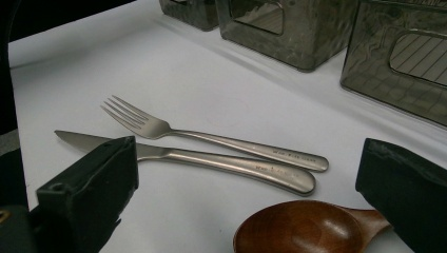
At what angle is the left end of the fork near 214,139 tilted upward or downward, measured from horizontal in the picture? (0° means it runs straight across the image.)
up by 13°

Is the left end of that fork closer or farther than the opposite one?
farther

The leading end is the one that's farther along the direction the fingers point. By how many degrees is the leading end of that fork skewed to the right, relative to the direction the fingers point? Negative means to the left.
-65

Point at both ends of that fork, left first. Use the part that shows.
98,113 and 328,165

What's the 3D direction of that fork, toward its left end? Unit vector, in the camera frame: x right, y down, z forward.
(-0.91, -0.18, 0.38)

